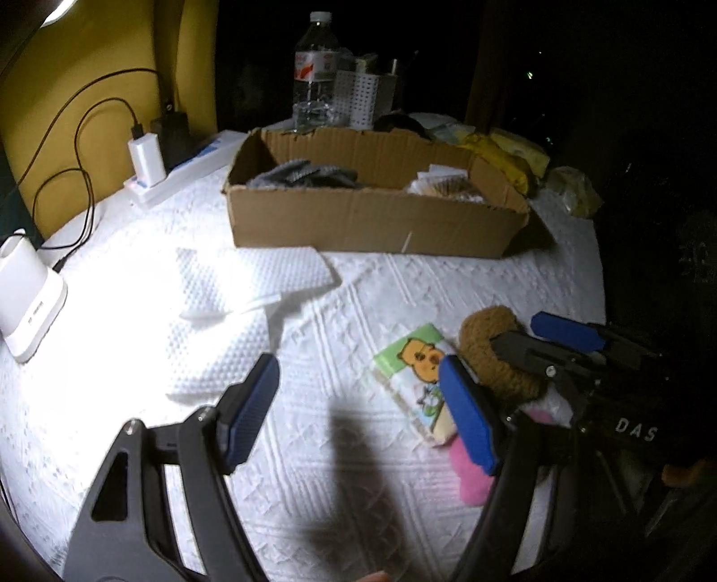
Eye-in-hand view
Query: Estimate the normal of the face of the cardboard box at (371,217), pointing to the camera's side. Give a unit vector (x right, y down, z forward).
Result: [0.08, 0.87, -0.49]
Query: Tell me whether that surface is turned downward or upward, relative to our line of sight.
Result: Downward
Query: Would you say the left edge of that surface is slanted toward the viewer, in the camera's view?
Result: Yes
